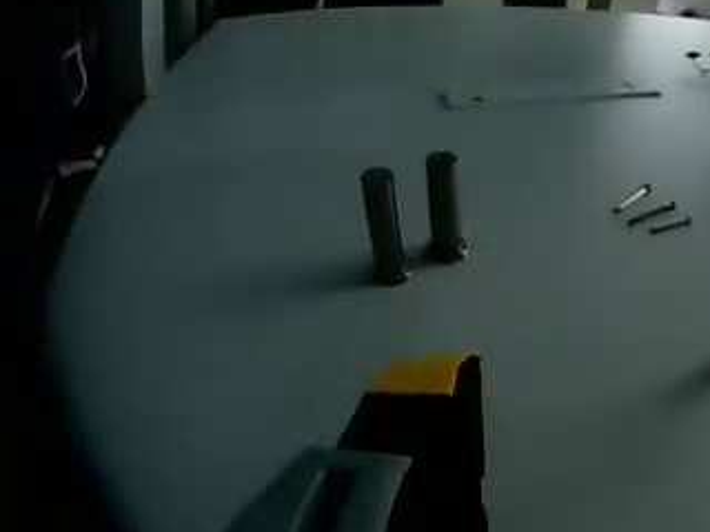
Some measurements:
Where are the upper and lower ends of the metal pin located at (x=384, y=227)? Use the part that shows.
(x=376, y=168) and (x=396, y=284)
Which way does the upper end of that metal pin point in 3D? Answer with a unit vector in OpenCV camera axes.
[-0.20, -0.78, -0.59]
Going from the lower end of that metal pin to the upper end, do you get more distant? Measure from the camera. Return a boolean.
False
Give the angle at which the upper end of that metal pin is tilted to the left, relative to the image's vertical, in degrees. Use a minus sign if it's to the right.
10
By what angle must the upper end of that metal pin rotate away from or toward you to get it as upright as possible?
Turn it toward me by 2 degrees
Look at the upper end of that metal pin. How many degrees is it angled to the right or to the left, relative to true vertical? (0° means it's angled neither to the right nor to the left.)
Left by 1 degree
